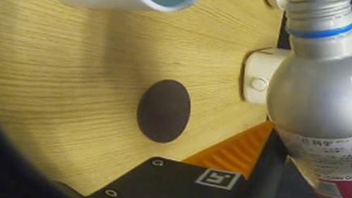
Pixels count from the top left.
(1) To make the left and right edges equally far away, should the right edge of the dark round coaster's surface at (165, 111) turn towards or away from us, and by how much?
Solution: turn it 49° towards us
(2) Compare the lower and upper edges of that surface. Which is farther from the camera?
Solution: the lower edge
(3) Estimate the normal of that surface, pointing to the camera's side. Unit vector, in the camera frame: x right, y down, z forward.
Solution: x=0.75, y=0.25, z=-0.62
